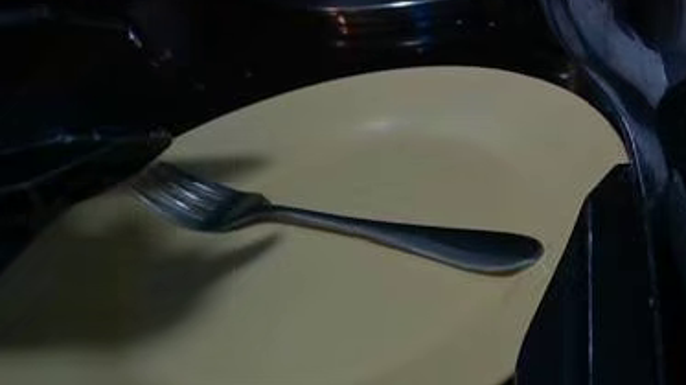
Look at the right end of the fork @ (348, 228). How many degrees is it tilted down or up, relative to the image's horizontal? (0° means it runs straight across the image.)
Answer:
down by 9°
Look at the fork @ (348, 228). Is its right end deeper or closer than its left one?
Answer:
closer
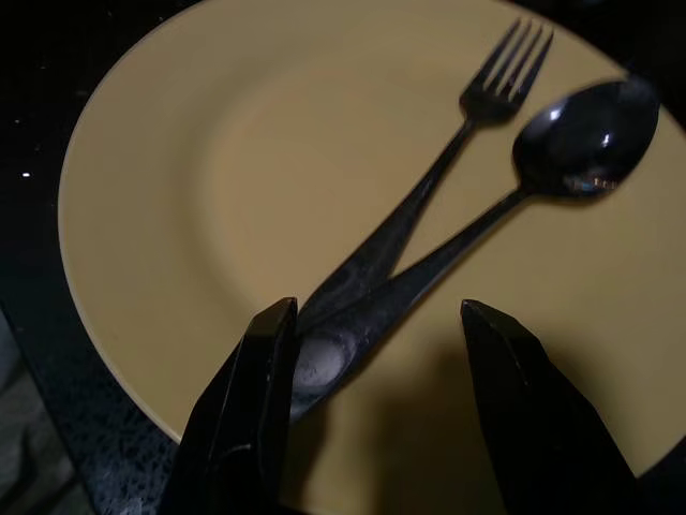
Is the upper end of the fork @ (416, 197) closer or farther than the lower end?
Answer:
farther
